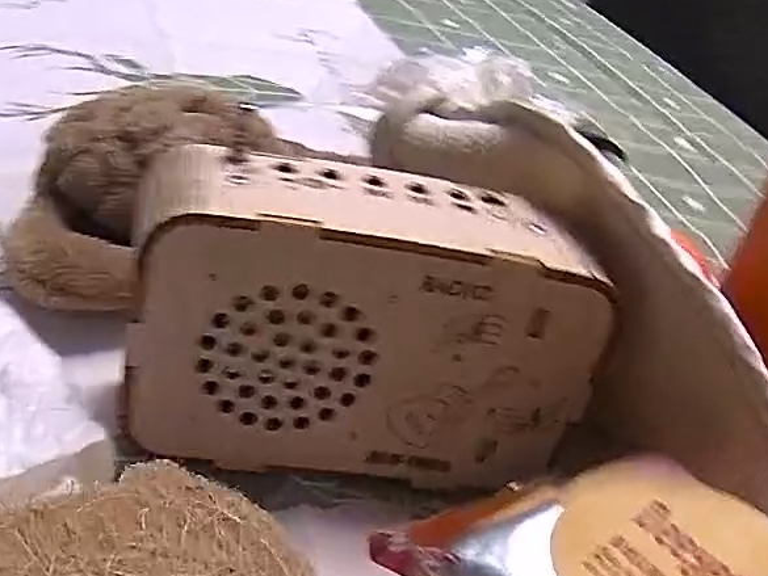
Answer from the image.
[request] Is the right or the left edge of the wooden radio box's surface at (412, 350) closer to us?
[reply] Left
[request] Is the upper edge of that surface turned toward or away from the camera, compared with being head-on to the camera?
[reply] Toward
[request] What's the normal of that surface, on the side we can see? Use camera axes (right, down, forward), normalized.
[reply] (0.15, 0.49, -0.86)
